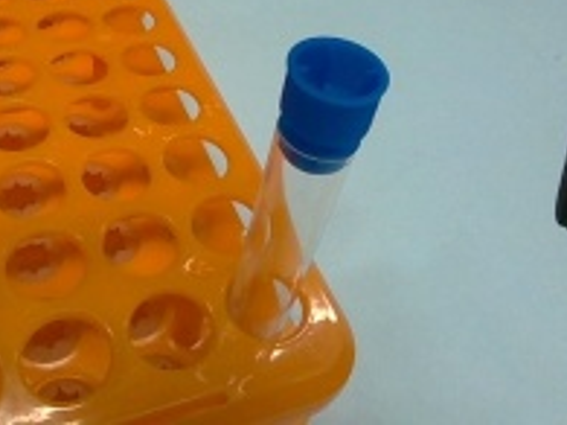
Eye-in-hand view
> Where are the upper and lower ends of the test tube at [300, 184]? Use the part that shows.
[346, 40] and [252, 336]
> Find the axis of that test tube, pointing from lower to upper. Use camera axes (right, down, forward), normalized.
(0.19, -0.61, -0.77)
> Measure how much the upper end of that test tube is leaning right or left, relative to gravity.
Left by 2°.
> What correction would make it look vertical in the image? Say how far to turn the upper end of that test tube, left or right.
Turn it left by 18°.
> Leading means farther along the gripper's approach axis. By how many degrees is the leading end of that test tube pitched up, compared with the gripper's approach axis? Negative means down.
-67
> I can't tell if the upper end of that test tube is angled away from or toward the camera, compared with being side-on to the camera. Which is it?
Toward the camera.
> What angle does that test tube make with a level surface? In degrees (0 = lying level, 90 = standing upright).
87°.
